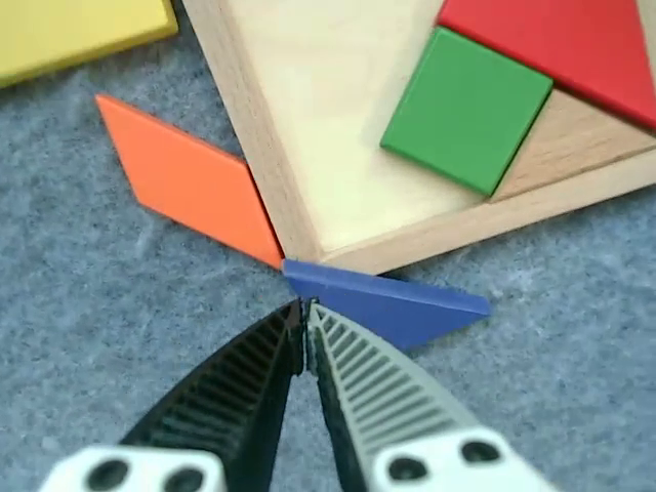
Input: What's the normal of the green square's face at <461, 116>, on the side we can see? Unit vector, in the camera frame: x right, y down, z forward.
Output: [-0.08, 0.22, -0.97]
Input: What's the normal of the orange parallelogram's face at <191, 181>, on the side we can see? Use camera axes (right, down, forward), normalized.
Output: [-0.07, 0.24, -0.97]
